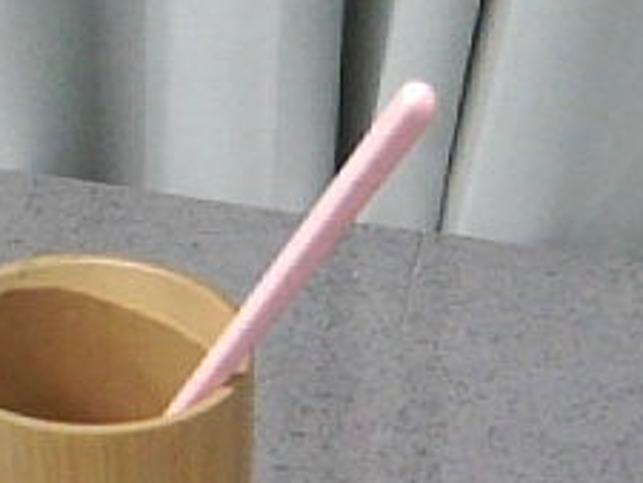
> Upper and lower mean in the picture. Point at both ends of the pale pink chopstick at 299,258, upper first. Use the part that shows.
429,86 and 176,420
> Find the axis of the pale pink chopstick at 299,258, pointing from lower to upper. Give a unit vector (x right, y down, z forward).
x=0.50, y=-0.62, z=-0.61
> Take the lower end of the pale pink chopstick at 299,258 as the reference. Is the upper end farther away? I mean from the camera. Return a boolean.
false
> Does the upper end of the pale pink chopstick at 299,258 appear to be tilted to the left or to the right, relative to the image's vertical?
right
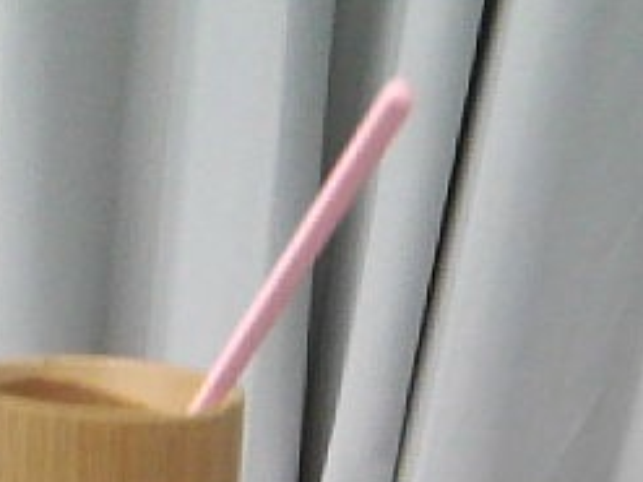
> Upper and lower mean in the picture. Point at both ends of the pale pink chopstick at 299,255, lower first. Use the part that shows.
197,416 and 408,83
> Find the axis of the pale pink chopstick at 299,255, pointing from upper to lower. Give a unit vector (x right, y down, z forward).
x=-0.53, y=0.80, z=0.28
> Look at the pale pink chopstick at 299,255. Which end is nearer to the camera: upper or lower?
upper
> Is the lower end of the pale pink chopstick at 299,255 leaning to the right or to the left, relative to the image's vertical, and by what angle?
left by 32°
